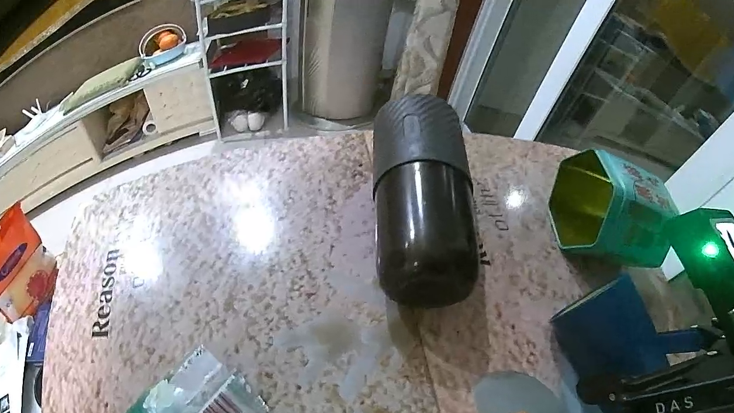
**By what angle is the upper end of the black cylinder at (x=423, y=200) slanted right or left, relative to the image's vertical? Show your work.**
Ends: upper (x=412, y=94); lower (x=432, y=308)
Result: Left by 5 degrees

